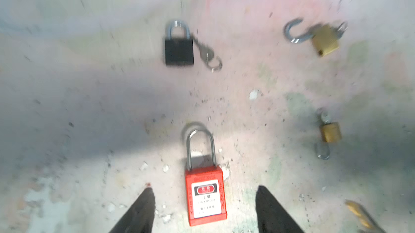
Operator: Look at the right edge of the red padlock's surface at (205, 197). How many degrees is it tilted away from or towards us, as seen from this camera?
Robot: Away from us by 9°.
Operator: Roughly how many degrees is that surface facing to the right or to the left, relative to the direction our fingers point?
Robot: To the right by 8°.
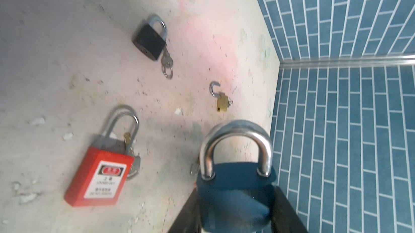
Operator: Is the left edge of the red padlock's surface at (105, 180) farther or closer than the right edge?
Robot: Closer.
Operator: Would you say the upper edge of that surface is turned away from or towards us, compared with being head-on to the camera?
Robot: Towards us.
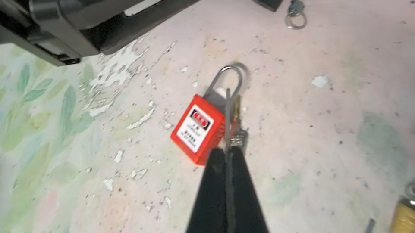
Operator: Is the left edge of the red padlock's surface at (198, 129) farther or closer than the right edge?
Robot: Farther.
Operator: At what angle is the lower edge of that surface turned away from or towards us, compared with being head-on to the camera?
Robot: Towards us by 10°.
